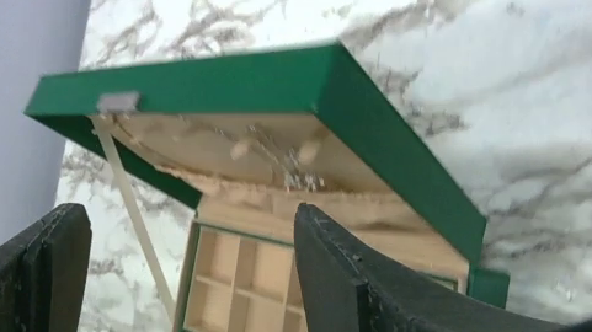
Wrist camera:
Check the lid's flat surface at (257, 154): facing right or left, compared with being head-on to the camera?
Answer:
Left.
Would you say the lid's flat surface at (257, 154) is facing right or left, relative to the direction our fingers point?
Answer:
Left.
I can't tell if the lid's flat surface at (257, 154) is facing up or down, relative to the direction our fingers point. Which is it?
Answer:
Down.
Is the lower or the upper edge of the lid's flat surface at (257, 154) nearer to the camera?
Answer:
Upper.
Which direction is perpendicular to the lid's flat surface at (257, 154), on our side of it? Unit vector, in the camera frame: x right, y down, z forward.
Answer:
[-0.24, 0.95, -0.21]
